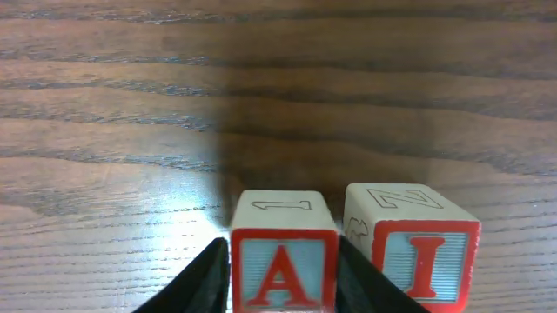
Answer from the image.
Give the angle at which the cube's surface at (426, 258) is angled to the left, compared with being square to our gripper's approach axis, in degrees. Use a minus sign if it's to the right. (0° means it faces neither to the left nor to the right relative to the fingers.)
-2

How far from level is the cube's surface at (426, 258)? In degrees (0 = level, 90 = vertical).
1°.

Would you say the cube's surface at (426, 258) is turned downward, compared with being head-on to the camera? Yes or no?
Yes.

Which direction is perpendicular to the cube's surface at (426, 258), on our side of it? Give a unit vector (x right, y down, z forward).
[0.03, 0.23, -0.97]

